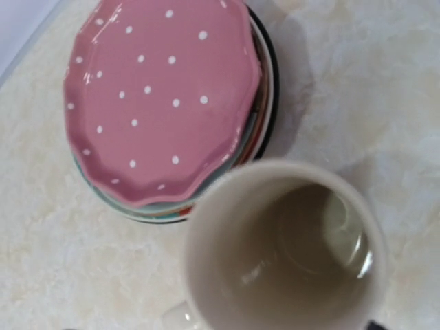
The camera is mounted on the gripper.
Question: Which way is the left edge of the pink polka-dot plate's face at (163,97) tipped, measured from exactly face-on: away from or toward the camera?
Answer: away from the camera

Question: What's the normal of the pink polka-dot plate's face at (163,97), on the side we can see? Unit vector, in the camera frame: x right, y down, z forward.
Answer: x=-0.46, y=0.02, z=-0.89

